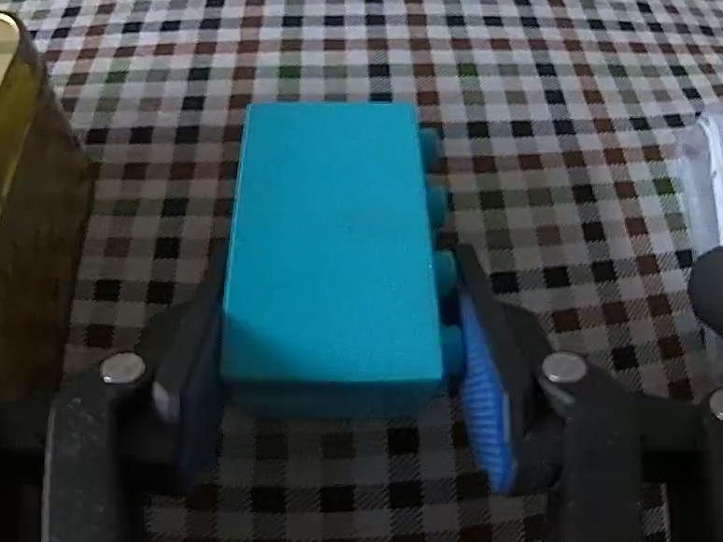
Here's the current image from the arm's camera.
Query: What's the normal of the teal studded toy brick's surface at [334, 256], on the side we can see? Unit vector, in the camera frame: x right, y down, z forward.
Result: x=0.06, y=-0.43, z=-0.90
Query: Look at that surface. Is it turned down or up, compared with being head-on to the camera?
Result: Up
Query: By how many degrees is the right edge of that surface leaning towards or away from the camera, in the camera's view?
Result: 1 deg away from the camera
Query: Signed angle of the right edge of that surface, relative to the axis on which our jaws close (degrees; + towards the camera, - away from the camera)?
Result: -1
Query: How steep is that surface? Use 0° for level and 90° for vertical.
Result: 1 deg
